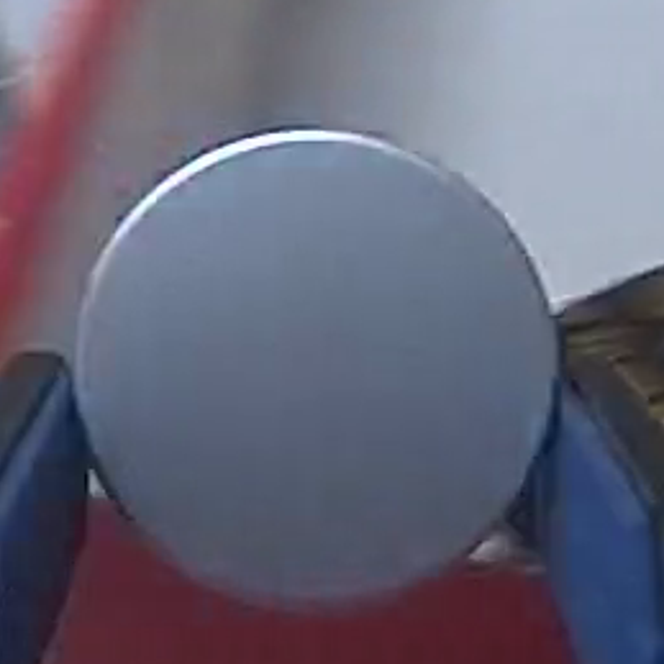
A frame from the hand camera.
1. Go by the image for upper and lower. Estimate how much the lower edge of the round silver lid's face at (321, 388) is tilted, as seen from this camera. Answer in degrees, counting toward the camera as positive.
-7
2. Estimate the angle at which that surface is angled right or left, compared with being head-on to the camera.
0°
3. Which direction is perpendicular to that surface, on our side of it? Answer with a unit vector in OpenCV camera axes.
(0.00, 0.09, -1.00)
